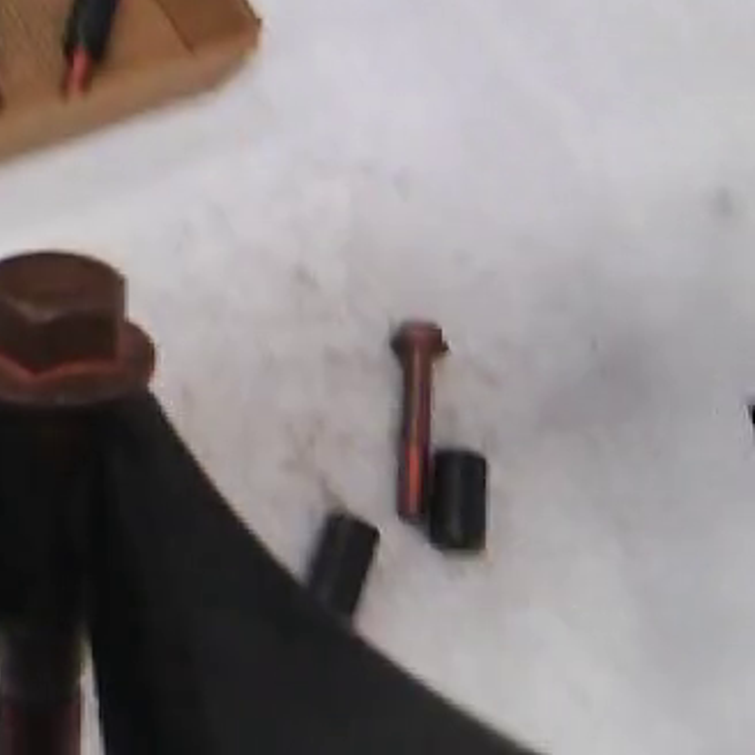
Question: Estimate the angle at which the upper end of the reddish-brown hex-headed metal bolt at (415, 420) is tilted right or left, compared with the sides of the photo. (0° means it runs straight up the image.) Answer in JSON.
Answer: {"direction": "right", "degrees": 2}

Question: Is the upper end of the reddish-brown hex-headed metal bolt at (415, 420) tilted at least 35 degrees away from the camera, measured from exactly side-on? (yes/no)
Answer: No.

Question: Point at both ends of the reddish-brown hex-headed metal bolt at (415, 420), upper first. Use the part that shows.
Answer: (419, 321) and (412, 521)

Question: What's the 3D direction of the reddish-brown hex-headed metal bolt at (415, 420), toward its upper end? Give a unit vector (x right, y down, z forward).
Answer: (0.08, -0.88, 0.47)

